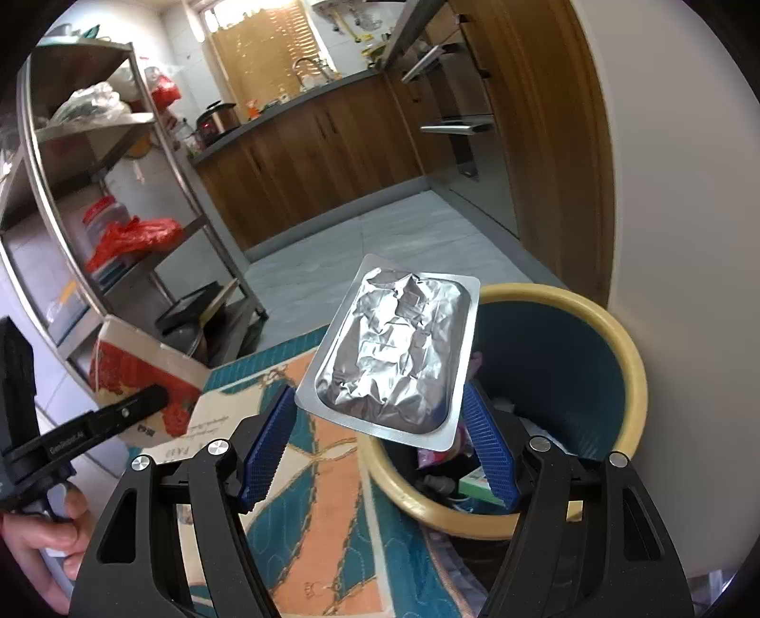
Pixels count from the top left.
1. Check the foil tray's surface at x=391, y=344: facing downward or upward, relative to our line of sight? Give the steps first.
Normal (right, down, forward): [-0.09, -0.60, -0.79]
Result: Upward.
